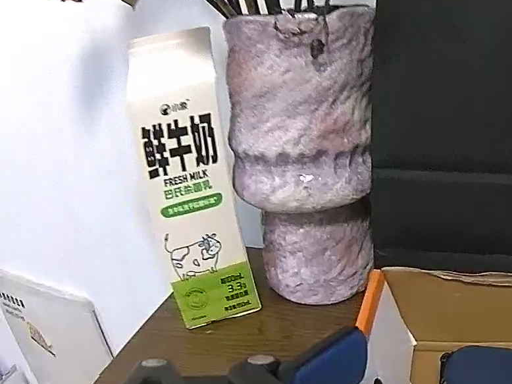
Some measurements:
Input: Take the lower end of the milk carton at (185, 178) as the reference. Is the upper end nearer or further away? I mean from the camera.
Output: nearer
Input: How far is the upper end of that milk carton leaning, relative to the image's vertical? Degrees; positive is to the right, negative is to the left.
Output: -11
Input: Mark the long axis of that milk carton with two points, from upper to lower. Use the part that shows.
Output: (166, 32) and (224, 321)
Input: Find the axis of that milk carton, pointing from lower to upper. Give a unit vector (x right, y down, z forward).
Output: (-0.18, -0.93, -0.31)
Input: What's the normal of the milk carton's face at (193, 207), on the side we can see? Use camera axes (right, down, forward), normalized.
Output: (0.14, 0.32, -0.94)
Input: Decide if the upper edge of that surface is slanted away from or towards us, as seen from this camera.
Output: towards us
